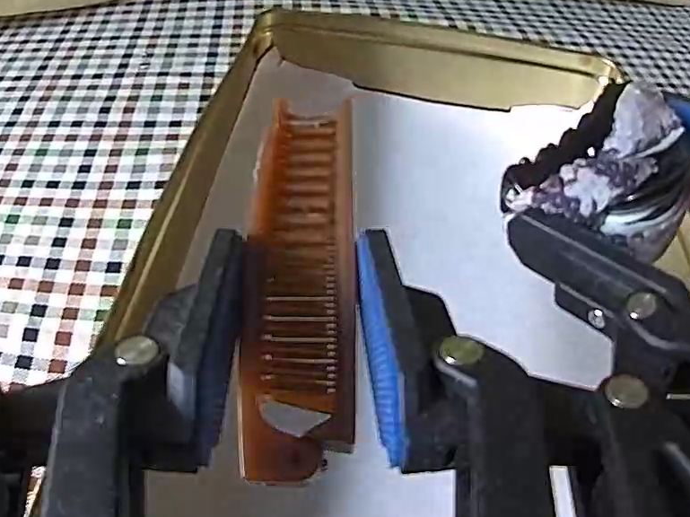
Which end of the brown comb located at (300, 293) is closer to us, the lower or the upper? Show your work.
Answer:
Ends: upper (308, 100); lower (290, 484)
Axis, lower to upper (right, down, forward): (0.00, -0.90, 0.45)
Result: Lower.
